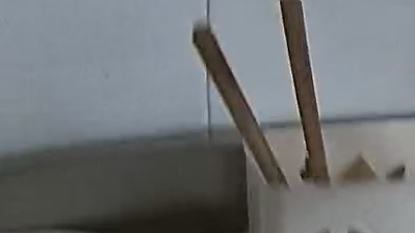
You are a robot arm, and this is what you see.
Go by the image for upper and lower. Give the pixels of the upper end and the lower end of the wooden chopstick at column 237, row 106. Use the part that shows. column 197, row 25 and column 279, row 187
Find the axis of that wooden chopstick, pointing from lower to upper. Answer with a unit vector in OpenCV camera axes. (-0.40, -0.67, -0.62)
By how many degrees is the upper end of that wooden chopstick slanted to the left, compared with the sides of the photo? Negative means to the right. 27
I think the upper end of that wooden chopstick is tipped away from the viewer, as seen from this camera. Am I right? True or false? false
